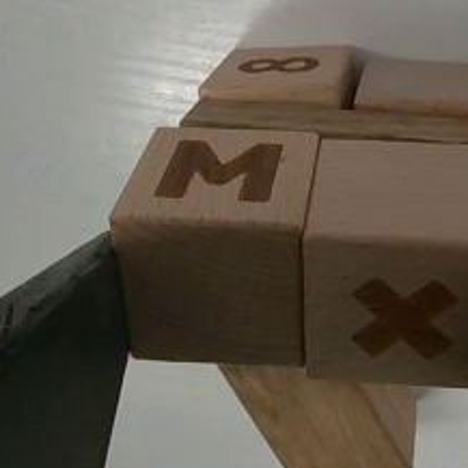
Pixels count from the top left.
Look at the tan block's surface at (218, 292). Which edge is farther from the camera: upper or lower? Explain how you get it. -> Normal (right, down, forward): x=-0.19, y=0.50, z=-0.84
Result: Lower
